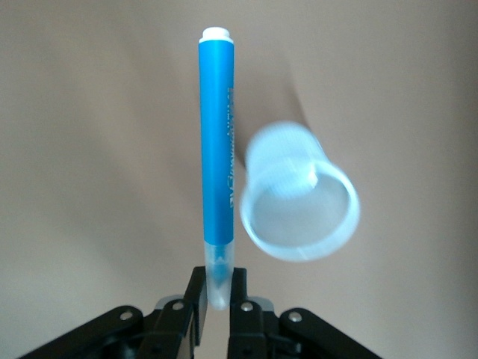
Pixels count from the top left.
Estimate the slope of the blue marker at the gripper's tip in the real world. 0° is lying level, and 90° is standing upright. 10°
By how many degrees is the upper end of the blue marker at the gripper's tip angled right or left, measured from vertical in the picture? Left by 1°
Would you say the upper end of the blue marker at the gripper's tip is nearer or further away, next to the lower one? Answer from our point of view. Nearer
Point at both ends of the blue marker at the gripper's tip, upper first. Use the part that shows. <215, 27> and <221, 309>
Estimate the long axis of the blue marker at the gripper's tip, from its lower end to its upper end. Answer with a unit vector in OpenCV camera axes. x=0.00, y=-0.95, z=-0.32
